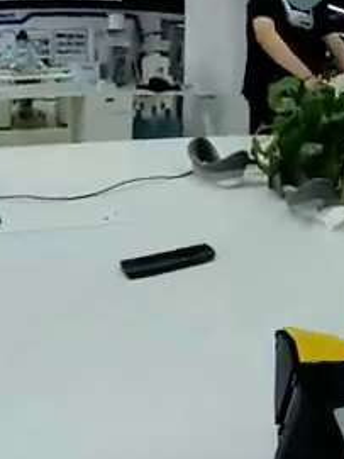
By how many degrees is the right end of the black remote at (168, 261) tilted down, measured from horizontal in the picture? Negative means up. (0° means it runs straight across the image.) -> -13
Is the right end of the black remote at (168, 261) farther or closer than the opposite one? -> farther
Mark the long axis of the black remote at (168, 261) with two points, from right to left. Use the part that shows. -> (214, 250) and (122, 271)
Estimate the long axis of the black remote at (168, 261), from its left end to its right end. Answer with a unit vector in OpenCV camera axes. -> x=0.89, y=-0.17, z=0.42
